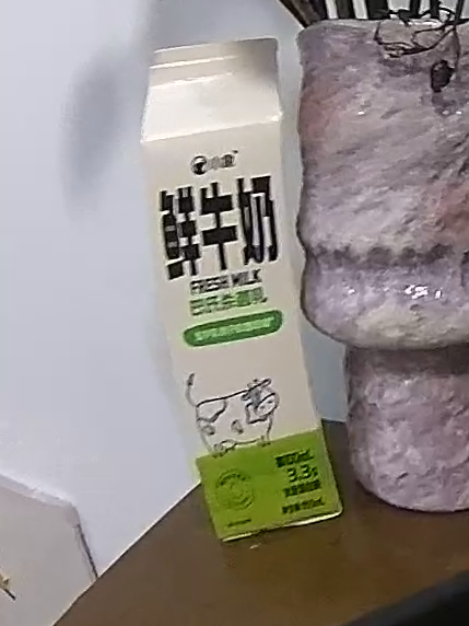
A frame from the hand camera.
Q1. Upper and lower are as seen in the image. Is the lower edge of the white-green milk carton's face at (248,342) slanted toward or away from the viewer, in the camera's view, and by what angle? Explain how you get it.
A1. Normal (right, down, forward): (0.00, 0.26, -0.97)
Result: 17 deg away.

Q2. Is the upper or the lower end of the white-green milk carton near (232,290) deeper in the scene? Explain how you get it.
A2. Ends: lower (285,532); upper (215,43)
Axis, upper to lower (right, down, forward): (0.17, 0.96, 0.24)
Result: Lower.

